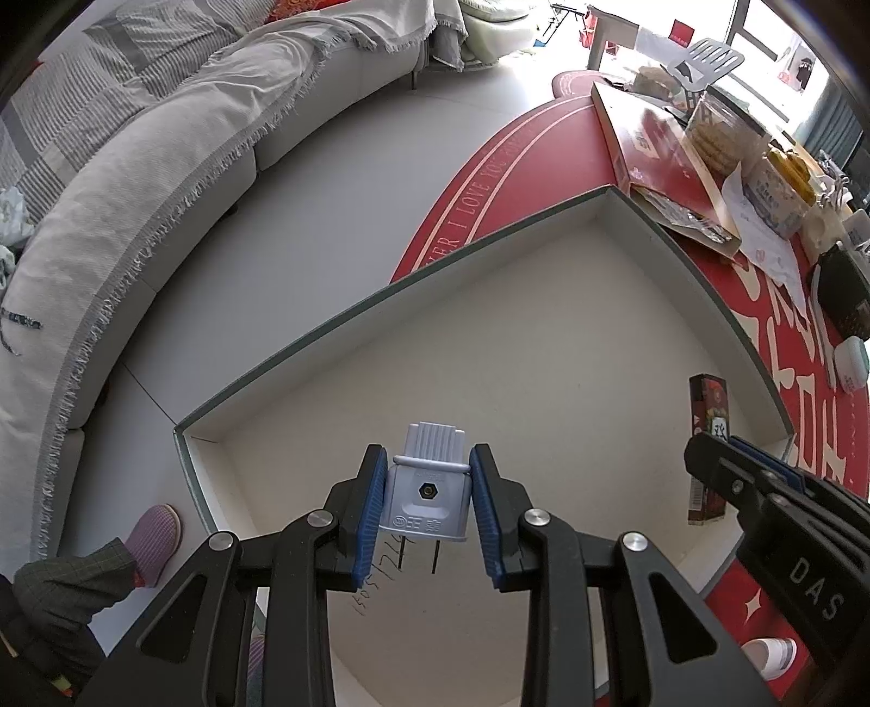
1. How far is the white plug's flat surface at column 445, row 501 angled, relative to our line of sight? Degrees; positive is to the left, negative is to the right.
-2
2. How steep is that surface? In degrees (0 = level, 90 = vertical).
2°
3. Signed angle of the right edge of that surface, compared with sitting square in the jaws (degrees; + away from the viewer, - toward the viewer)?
-2
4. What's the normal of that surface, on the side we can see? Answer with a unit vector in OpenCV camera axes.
(0.00, -0.42, -0.91)
